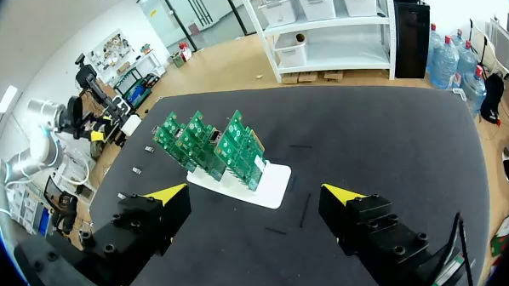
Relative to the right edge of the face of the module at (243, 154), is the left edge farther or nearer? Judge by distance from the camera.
Nearer.
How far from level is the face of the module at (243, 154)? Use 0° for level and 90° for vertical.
87°.
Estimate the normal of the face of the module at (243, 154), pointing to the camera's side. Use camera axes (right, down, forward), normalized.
[0.87, 0.11, -0.49]
